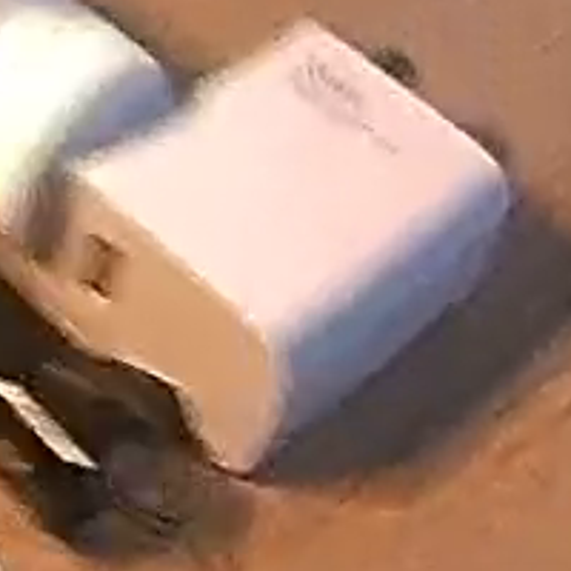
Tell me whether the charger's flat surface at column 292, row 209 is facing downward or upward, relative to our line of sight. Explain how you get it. Normal (right, down, forward): [0.26, -0.67, -0.70]
Result: Up.
